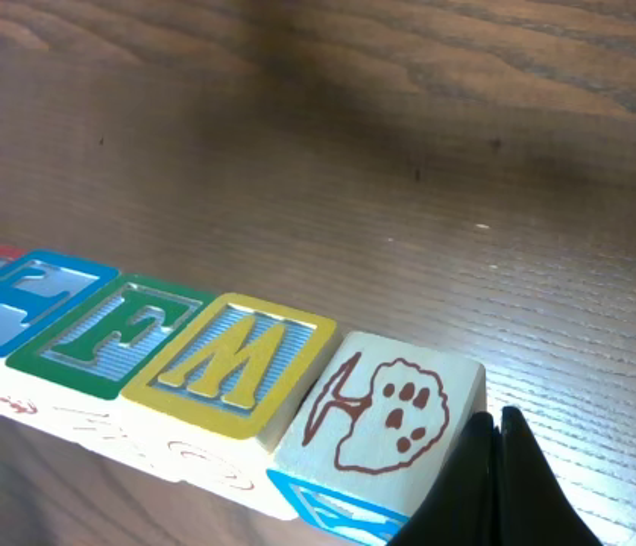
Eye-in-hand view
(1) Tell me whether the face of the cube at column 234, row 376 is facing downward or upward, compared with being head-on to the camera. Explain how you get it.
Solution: Normal (right, down, forward): (-0.25, -0.76, -0.60)
Result: up
